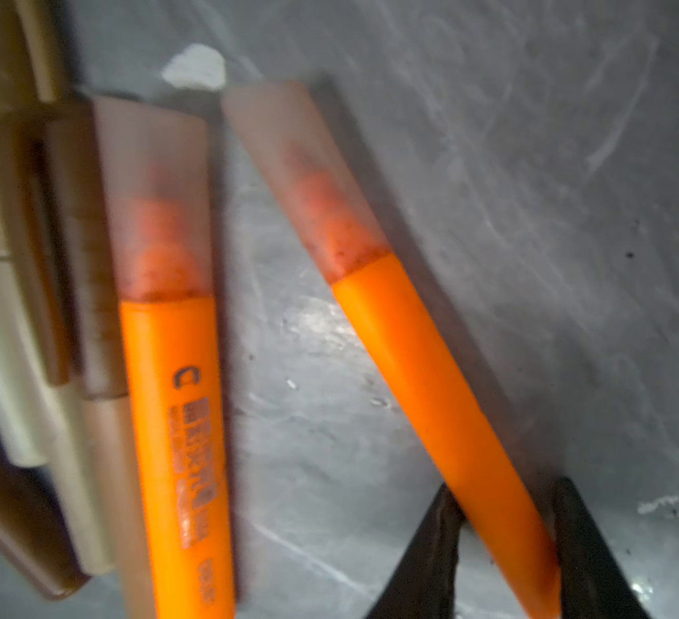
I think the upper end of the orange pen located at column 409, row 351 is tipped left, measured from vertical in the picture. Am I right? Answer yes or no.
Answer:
Yes.
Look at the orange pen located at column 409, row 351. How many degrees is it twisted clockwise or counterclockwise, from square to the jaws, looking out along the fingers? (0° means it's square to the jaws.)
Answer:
Counterclockwise by 31°.
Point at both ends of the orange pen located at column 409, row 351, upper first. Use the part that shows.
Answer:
column 257, row 80 and column 560, row 614
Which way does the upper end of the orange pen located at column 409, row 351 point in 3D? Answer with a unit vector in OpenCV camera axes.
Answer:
x=-0.49, y=-0.87, z=0.11
